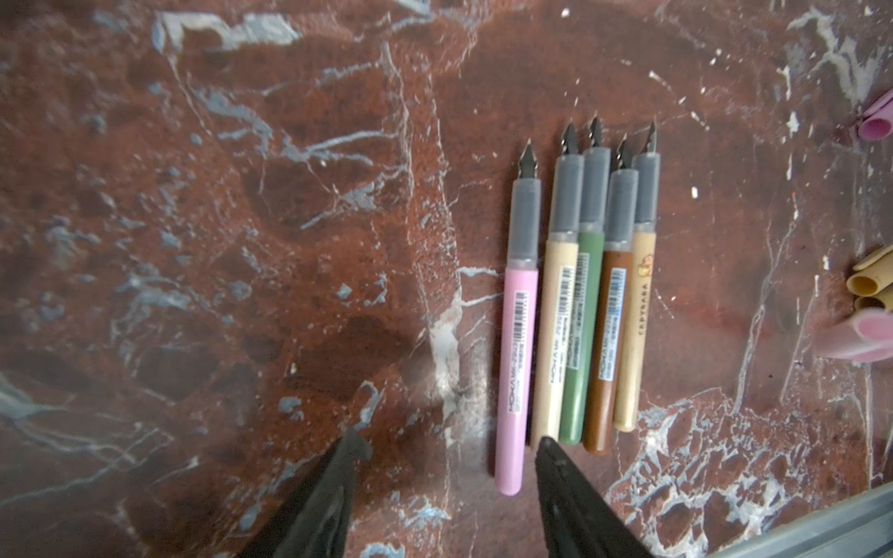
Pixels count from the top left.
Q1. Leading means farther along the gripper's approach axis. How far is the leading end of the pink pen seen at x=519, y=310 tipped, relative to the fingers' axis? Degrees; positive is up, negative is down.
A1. 66

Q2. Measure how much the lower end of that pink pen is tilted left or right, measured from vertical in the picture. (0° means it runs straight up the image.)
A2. left by 4 degrees

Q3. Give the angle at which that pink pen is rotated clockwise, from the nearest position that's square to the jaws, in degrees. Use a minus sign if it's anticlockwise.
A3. 4

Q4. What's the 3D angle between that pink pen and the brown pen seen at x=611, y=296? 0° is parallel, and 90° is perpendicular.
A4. 3 degrees

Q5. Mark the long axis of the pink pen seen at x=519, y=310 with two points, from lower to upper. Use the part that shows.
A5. x=507, y=494 and x=530, y=140

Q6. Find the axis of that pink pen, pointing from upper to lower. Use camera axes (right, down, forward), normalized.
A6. x=-0.06, y=1.00, z=0.04

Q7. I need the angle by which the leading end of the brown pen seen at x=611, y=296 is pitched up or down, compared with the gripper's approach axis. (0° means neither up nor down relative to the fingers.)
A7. up by 65 degrees

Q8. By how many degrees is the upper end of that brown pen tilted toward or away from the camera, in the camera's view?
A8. toward the camera by 1 degree

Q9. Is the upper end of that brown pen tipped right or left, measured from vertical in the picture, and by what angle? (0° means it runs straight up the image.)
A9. right by 6 degrees

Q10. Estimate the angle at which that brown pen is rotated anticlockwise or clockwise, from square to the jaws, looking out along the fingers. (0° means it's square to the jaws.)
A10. clockwise by 7 degrees

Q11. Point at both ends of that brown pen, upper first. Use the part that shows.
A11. x=628, y=139 and x=594, y=453

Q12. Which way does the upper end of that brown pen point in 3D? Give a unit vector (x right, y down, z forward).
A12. x=0.10, y=-0.99, z=-0.02

